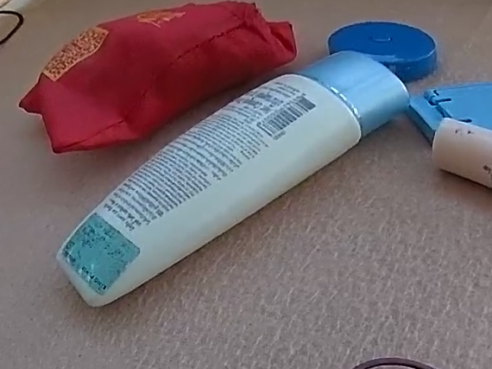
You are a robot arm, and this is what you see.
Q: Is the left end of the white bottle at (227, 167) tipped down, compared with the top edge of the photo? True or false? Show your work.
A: Ends: left (72, 285); right (394, 71)
Result: true
